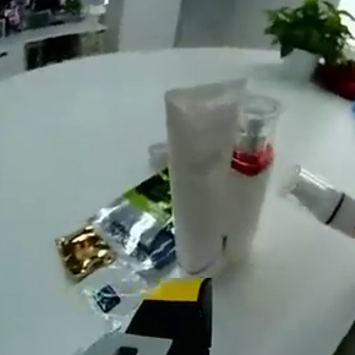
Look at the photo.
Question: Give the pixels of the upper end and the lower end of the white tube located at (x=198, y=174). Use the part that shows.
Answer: (x=206, y=76) and (x=198, y=273)

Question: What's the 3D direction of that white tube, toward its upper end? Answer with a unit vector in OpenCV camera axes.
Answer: x=-0.01, y=-0.83, z=-0.56

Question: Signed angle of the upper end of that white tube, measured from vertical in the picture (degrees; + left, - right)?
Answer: -2

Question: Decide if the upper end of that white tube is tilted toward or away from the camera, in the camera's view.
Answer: toward the camera

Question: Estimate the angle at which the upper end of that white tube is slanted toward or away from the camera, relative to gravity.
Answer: 4 degrees away from the camera

